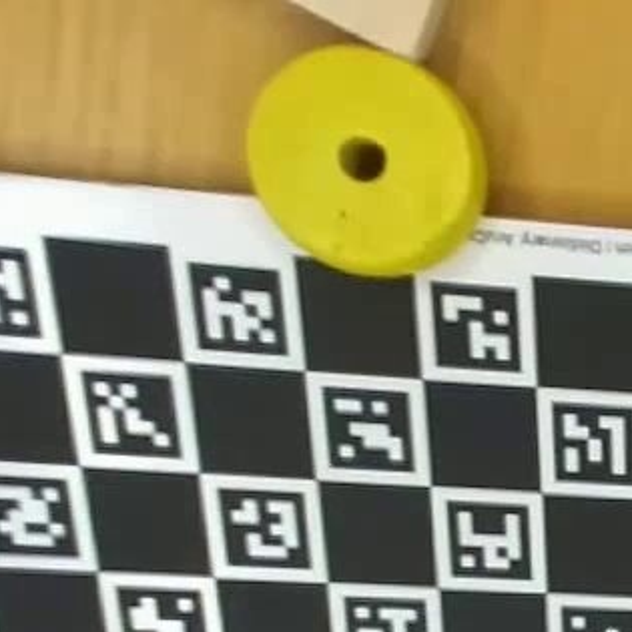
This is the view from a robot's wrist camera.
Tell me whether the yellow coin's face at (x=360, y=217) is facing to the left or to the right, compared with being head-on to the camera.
Left
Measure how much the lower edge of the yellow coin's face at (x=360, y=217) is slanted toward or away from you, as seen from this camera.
7 degrees toward
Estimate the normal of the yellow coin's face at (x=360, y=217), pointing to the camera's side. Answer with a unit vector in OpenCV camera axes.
x=-0.34, y=-0.06, z=-0.94
